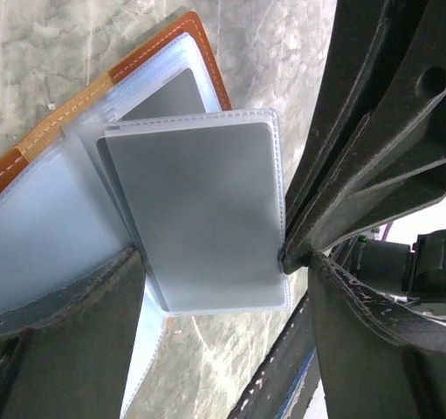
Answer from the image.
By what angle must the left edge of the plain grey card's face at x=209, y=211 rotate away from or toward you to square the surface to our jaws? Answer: 0 deg.
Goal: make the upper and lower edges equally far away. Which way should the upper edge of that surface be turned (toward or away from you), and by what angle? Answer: Turn it away from me by 37 deg.
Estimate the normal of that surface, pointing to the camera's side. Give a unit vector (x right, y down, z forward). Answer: x=-0.05, y=0.60, z=-0.80
